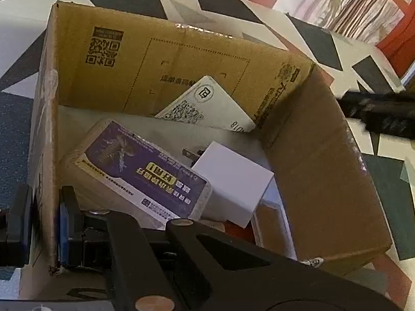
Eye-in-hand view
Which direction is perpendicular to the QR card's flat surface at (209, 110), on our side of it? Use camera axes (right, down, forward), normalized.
x=0.27, y=0.73, z=-0.62
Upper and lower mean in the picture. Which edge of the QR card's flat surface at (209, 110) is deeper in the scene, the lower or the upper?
lower
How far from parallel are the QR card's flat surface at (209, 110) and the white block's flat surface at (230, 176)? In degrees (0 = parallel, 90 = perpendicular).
85°
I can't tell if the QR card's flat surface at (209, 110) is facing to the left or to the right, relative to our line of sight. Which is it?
right
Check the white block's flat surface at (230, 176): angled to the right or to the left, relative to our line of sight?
right
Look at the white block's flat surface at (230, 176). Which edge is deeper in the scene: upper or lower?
upper
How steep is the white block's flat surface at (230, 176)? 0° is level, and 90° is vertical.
10°
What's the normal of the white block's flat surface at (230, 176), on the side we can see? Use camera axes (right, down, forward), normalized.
x=0.31, y=-0.61, z=-0.73
